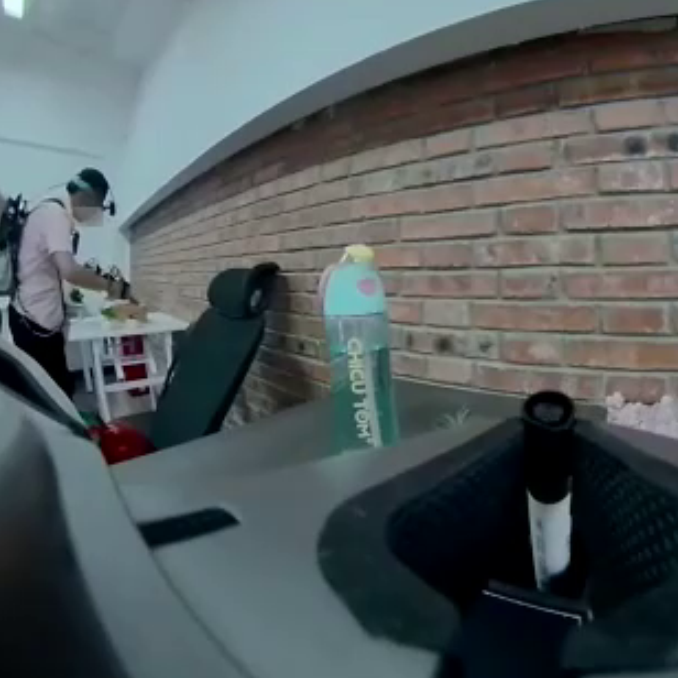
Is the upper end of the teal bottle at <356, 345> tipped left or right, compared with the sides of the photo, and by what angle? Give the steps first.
Ends: upper <351, 245>; lower <369, 448>
Result: 5° left

